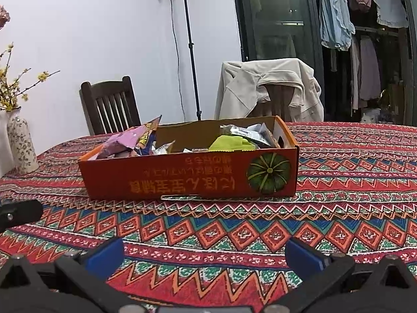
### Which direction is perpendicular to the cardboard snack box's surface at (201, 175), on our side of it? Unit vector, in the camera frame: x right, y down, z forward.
(-0.13, 0.40, -0.91)

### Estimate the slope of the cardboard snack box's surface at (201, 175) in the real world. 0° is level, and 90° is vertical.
86 degrees

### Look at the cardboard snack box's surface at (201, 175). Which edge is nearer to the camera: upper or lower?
upper

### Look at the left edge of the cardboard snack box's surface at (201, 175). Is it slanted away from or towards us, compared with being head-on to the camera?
away

